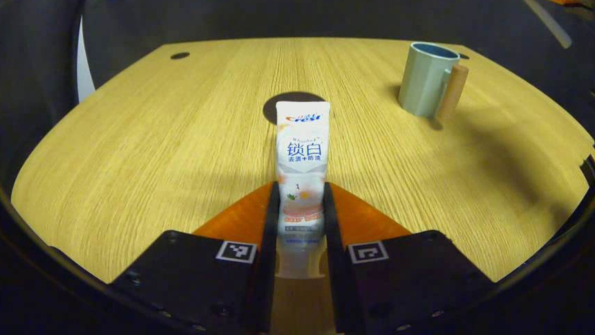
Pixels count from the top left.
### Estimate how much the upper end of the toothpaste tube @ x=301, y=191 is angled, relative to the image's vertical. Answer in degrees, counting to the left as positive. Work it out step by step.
Ends: upper x=303, y=101; lower x=299, y=278
Result: -1

